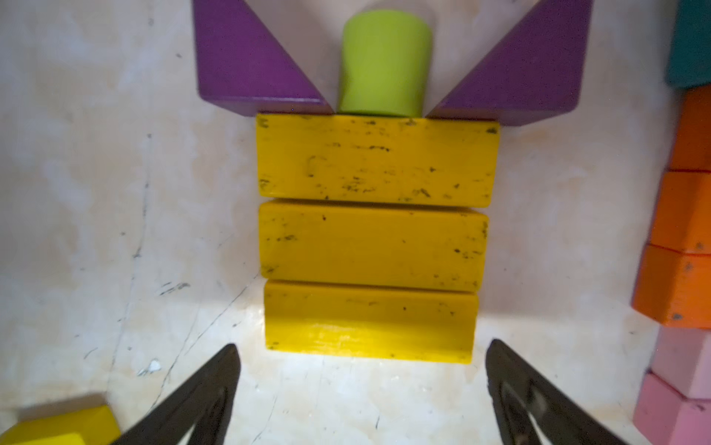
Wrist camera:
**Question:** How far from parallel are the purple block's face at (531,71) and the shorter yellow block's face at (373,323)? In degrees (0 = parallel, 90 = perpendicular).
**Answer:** 4°.

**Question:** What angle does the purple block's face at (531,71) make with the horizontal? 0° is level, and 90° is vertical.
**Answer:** 4°.

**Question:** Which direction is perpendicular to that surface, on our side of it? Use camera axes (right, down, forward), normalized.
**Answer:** x=-0.10, y=0.16, z=-0.98

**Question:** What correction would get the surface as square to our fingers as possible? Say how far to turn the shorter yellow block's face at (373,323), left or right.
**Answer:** Turn it 2° right.

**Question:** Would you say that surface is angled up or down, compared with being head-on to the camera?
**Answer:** Down.

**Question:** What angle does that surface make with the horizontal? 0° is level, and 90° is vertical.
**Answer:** 2°.

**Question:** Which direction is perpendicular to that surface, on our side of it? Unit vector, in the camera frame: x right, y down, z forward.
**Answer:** x=-0.04, y=0.14, z=-0.99

